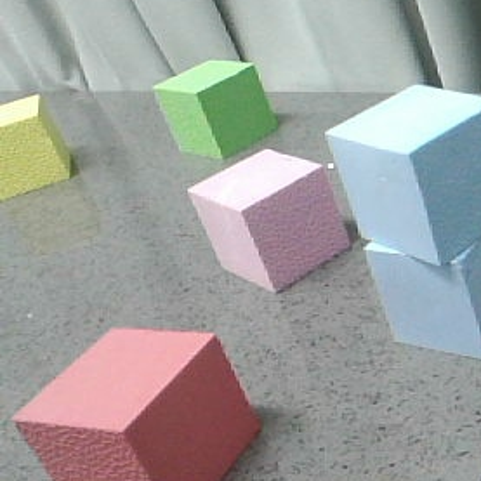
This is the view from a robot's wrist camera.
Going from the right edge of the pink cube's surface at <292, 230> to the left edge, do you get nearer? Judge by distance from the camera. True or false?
True.

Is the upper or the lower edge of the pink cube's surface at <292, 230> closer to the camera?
The upper edge.

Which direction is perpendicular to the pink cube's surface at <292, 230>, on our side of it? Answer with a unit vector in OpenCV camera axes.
x=0.50, y=0.23, z=-0.83

